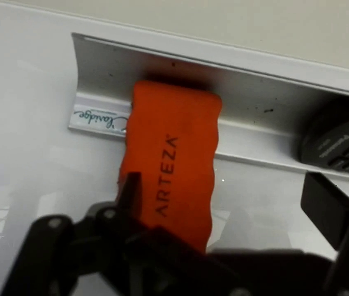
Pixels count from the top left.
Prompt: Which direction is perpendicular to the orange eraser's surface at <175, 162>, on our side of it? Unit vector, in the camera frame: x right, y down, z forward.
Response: (0.14, -0.26, -0.95)

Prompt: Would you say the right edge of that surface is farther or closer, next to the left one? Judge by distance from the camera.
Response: Farther.

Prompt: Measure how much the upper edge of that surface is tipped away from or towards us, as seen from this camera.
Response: Away from us by 13°.

